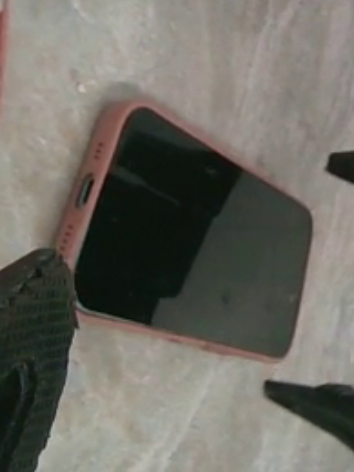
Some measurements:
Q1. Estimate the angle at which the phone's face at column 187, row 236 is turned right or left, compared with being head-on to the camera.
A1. right by 53°

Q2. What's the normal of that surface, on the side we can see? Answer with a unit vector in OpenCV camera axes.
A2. (0.79, 0.12, -0.61)

